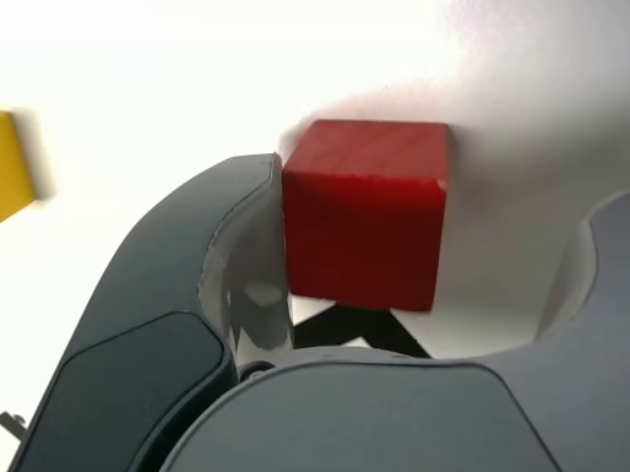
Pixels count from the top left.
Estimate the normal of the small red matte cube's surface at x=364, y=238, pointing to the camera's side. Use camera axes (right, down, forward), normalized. [-0.26, 0.50, -0.83]
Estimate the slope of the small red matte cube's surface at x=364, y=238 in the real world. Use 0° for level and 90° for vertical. 2°.
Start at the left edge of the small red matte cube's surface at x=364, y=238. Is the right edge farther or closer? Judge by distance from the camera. Closer.
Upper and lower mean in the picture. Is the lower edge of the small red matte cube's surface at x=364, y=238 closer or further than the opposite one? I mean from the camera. Further.
